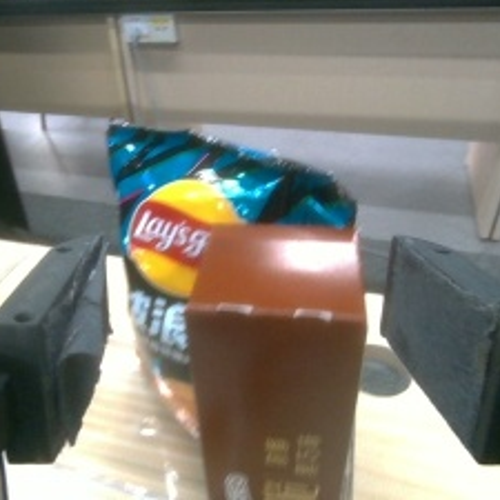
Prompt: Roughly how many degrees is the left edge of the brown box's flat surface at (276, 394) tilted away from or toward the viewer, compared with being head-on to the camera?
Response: Away from the viewer by 8°.

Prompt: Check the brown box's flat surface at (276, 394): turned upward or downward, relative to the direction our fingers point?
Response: Downward.

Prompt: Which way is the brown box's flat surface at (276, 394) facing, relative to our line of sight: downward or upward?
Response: Downward.

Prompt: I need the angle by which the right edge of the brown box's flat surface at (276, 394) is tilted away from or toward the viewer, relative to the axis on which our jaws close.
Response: Toward the viewer by 11°.

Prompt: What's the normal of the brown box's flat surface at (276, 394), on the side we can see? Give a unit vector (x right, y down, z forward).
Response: x=-0.11, y=0.59, z=-0.80

